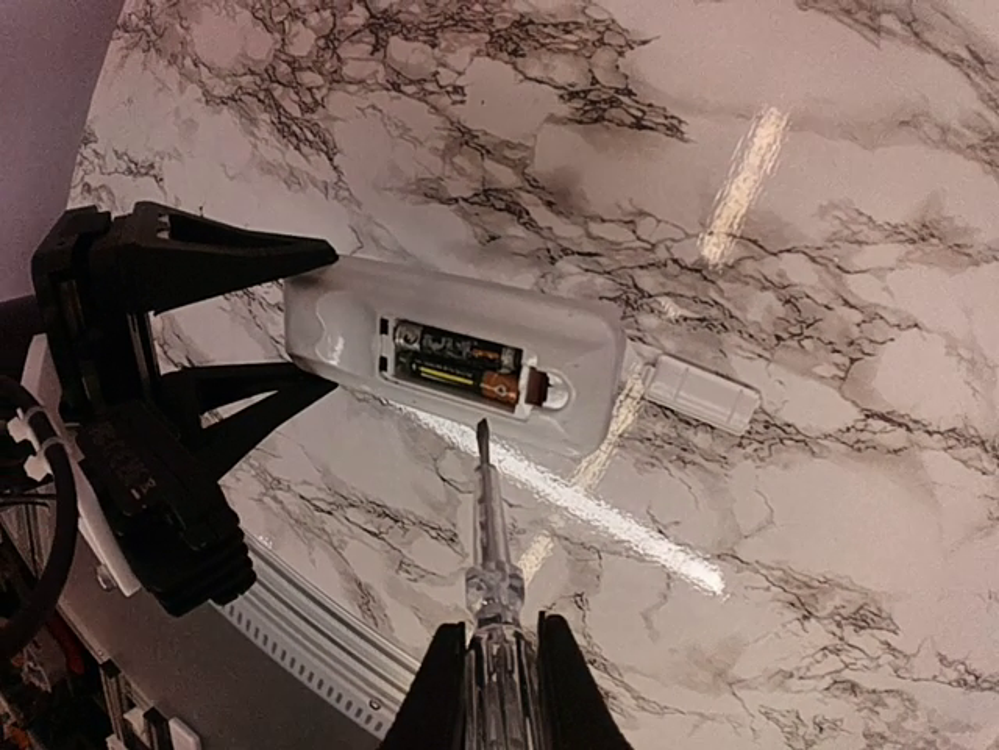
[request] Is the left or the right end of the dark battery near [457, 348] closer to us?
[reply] right
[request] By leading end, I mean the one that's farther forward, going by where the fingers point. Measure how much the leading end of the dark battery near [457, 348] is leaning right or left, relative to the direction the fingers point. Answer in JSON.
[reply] {"direction": "left", "degrees": 65}
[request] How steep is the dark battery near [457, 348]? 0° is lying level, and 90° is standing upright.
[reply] 2 degrees
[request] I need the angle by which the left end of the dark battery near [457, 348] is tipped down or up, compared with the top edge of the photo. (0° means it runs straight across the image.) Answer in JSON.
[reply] {"direction": "up", "degrees": 14}
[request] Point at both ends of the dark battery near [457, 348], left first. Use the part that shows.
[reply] [393, 332] and [520, 363]
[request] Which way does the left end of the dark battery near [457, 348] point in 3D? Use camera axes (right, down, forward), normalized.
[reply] x=-0.91, y=-0.24, z=0.33
